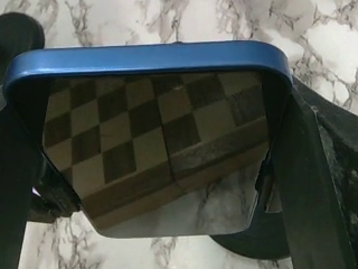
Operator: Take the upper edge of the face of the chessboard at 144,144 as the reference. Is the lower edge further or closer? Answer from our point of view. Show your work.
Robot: Normal (right, down, forward): (0.02, 0.89, -0.45)
Result: further
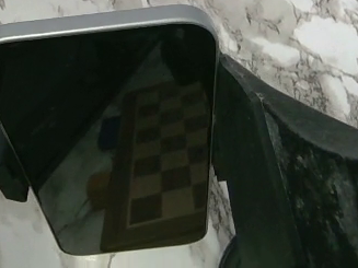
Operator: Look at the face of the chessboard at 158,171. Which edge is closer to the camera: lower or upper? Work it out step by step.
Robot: Normal (right, down, forward): (0.10, 0.80, -0.60)
Result: the upper edge
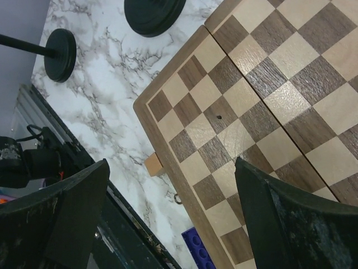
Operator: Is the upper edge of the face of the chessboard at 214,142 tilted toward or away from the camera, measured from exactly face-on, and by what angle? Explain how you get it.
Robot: Normal (right, down, forward): (-0.59, 0.01, -0.81)
Result: toward the camera by 3 degrees
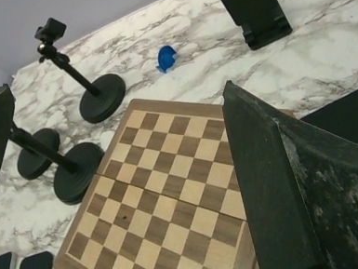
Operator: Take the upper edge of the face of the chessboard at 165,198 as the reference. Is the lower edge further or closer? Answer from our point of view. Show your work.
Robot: Normal (right, down, forward): (-0.52, -0.46, -0.72)
Result: closer
